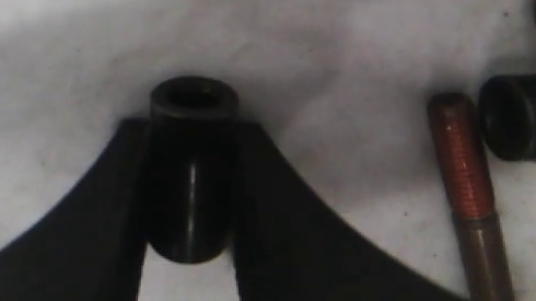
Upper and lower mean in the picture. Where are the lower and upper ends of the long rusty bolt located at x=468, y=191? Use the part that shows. x=491, y=300 and x=446, y=93
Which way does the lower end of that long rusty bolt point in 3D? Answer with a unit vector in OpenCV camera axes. [0.26, 0.82, 0.50]
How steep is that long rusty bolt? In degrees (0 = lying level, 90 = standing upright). 4 degrees
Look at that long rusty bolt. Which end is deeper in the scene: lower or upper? the lower end
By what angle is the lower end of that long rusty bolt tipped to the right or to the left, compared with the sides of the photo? 12 degrees to the right
